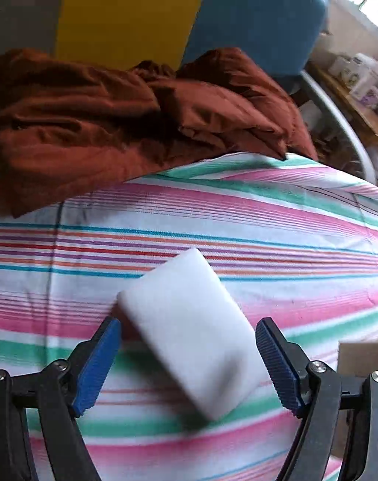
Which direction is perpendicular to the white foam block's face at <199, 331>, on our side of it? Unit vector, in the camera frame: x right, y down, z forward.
x=0.29, y=-0.38, z=-0.88
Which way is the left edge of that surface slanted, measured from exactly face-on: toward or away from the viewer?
Toward.
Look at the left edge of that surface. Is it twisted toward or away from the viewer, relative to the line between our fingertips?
Toward.
